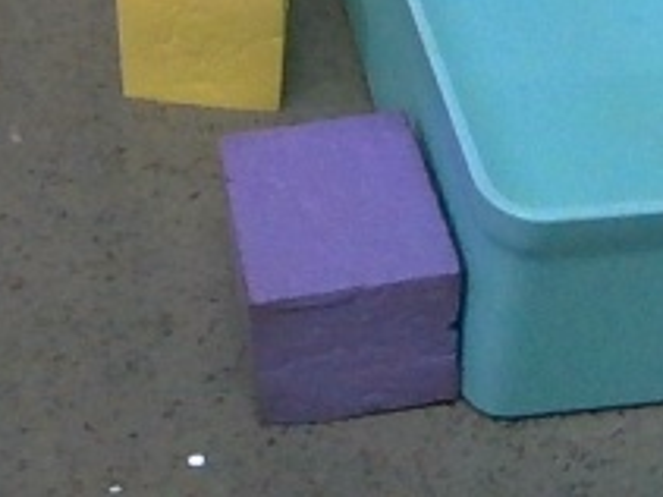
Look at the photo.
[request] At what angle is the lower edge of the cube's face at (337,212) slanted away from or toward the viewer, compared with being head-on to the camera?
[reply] Toward by 38°.
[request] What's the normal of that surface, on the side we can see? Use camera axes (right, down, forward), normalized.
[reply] (0.04, -0.60, -0.80)
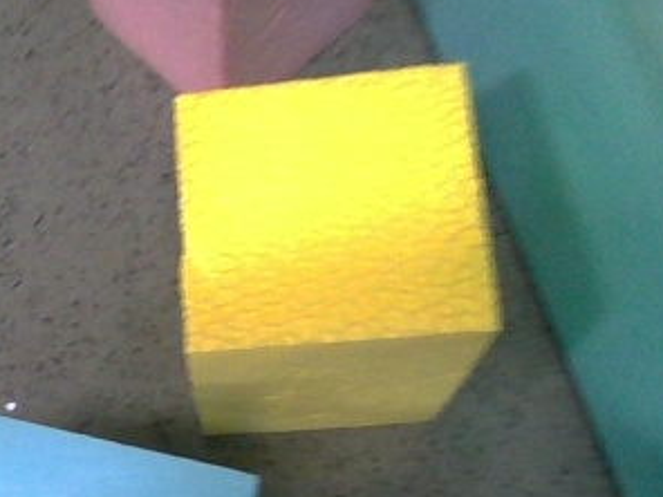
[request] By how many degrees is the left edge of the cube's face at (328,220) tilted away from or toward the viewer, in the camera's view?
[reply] Toward by 4°.
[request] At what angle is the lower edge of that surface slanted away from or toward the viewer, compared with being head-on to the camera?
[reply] Toward by 27°.
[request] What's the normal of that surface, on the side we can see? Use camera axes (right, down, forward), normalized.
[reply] (0.07, -0.42, -0.90)
